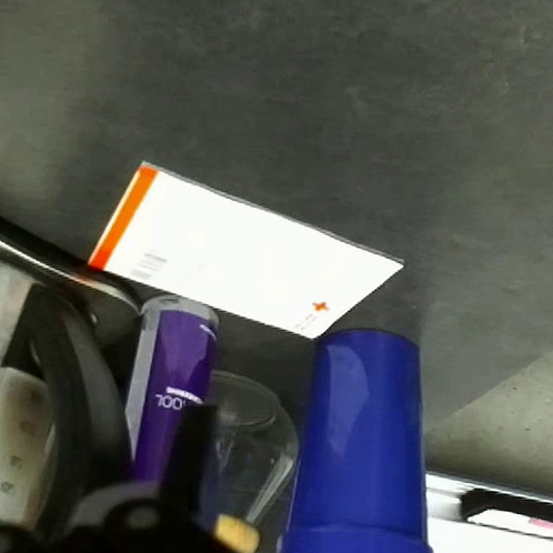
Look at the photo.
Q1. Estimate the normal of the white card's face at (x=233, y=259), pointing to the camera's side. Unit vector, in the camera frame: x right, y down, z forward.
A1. (-0.09, 0.83, -0.55)

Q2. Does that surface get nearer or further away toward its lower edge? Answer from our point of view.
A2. further away

